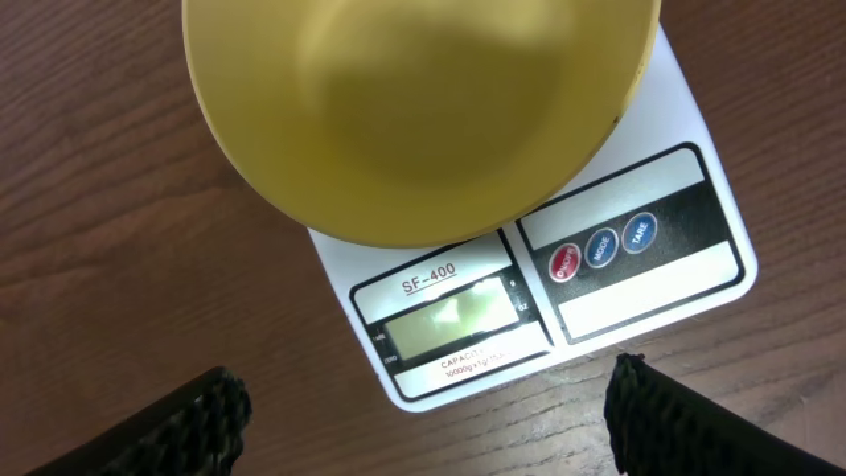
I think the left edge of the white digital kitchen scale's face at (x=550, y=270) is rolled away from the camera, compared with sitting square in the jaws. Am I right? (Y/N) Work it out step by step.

Normal (right, down, forward): (-0.15, 0.18, -0.97)
Line between the fingertips: (1.00, 0.01, -0.01)
Result: Y

